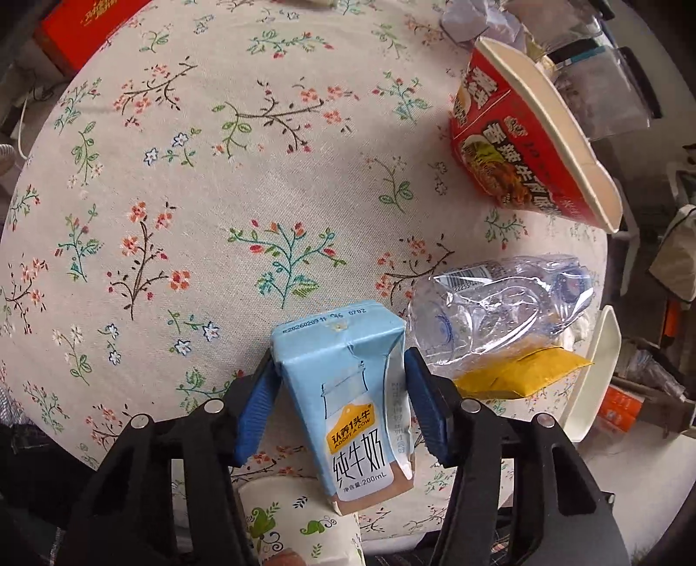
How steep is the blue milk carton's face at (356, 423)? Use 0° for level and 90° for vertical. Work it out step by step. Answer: Normal (right, down, forward): (0.32, 0.07, -0.94)
Up: (0.31, 0.05, -0.95)
Result: 1°.
